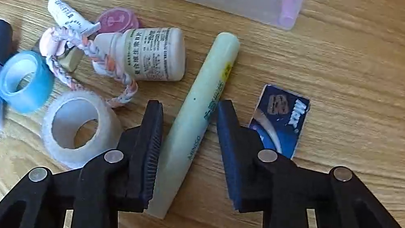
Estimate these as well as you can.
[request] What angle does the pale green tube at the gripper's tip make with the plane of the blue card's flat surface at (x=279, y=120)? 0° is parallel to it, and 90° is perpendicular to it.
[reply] 3°.
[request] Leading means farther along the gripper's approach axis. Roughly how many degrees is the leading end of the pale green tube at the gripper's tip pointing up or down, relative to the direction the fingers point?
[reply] 41° up.
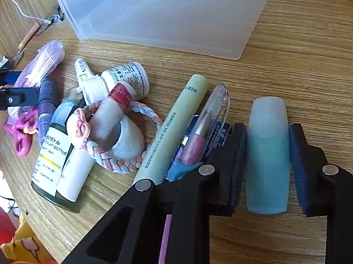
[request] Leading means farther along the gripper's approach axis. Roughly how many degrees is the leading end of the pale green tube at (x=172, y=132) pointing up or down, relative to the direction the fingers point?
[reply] 32° up.
